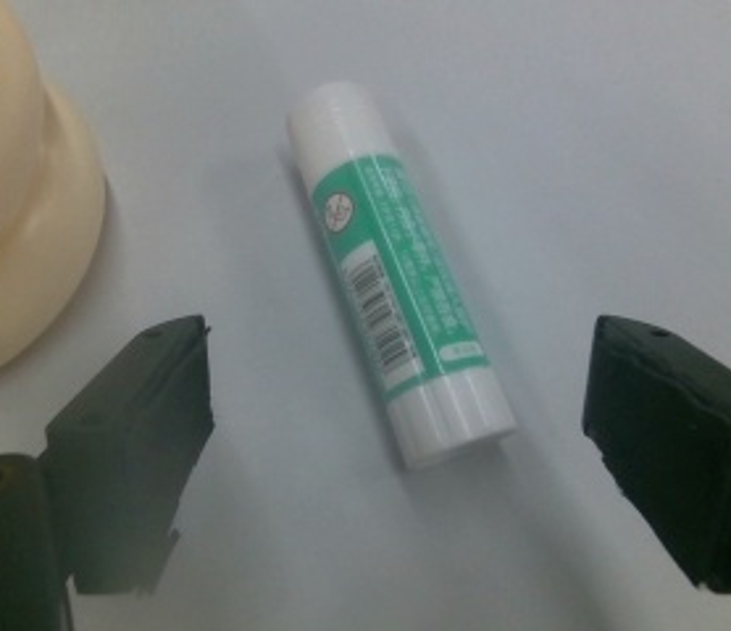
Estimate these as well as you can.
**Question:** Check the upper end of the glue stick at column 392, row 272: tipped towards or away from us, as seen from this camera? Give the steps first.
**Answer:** Ends: upper column 323, row 87; lower column 458, row 453
Axis, lower to upper (right, down, forward): (-0.30, -0.89, 0.34)
Result: Away.

